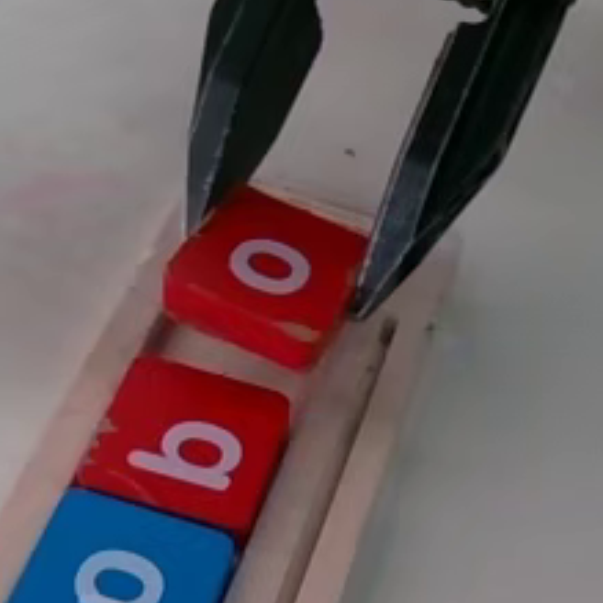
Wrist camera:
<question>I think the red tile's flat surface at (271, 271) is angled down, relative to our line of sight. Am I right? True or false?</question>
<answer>false</answer>
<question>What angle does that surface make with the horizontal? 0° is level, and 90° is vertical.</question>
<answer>2°</answer>
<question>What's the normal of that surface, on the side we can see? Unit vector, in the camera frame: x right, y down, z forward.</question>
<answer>(0.15, -0.68, -0.71)</answer>
